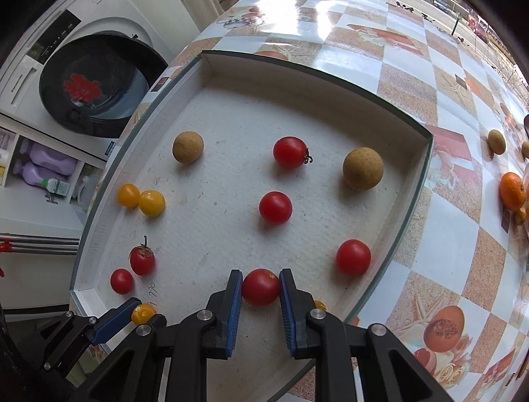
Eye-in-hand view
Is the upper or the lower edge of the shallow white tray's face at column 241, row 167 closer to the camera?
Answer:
The lower edge
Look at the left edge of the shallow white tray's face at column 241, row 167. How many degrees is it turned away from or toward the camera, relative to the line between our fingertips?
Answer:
Away from the camera by 13 deg
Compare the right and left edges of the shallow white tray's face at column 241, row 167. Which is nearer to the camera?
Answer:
The right edge
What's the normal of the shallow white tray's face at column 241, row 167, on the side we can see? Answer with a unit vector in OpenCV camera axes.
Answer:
(-0.19, -0.23, -0.95)
